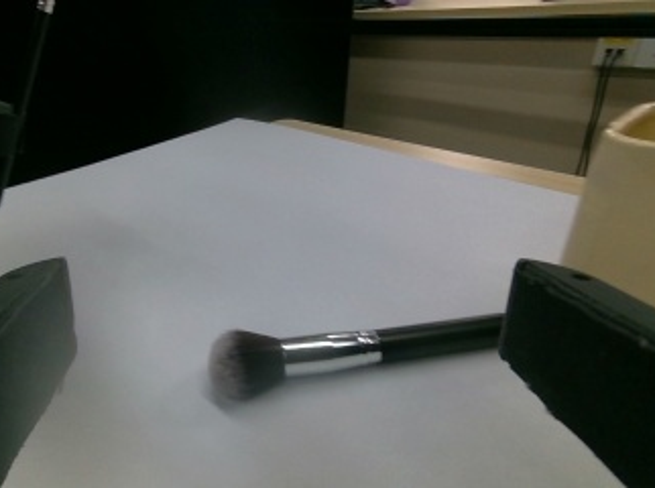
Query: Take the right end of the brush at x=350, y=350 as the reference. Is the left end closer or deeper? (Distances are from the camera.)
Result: Closer
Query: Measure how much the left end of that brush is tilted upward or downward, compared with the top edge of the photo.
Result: Down by 8 degrees
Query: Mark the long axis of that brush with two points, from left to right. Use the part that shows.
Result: x=209, y=370 and x=507, y=328
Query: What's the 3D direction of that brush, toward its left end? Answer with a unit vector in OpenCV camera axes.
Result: (-0.95, 0.10, -0.30)
